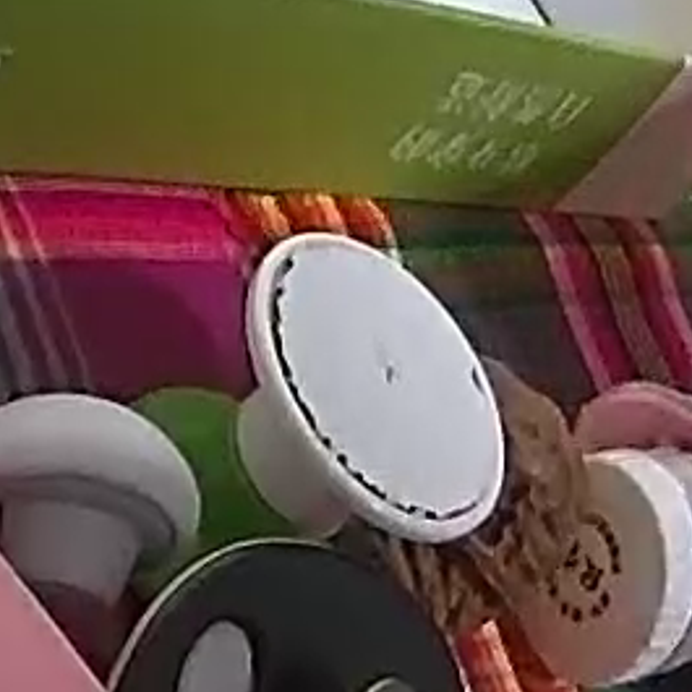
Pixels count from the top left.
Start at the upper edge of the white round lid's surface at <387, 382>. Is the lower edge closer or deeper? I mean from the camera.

Closer

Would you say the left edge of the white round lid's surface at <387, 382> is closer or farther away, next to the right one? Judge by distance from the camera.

Closer

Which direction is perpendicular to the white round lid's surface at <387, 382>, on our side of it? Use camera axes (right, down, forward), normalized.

x=0.62, y=-0.55, z=-0.56

